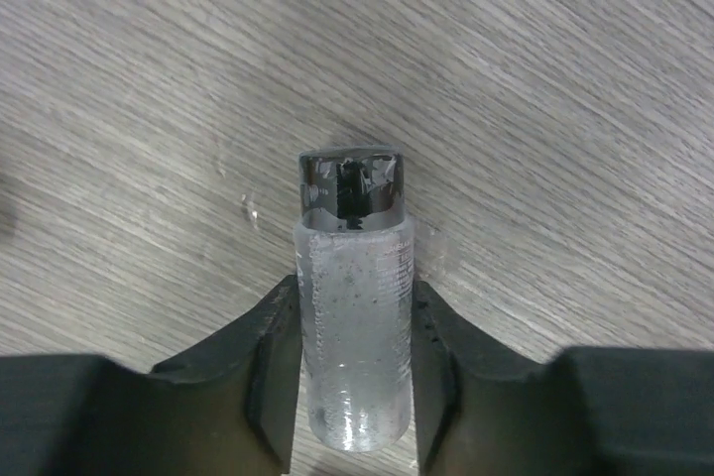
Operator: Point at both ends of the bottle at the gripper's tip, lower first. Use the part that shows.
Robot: (362,451) and (348,146)
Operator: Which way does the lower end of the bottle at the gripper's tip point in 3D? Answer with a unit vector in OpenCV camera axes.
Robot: [0.04, 0.96, 0.26]
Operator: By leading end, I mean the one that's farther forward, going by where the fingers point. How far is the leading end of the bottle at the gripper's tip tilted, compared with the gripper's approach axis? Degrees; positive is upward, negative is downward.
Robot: 56
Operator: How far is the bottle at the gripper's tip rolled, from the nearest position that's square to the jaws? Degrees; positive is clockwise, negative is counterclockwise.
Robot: -3
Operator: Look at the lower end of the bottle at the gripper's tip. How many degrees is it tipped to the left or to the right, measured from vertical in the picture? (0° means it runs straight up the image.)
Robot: 2° right
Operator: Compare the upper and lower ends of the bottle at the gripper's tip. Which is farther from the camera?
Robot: Lower
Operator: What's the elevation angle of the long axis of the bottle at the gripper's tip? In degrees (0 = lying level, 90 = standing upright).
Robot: 1°
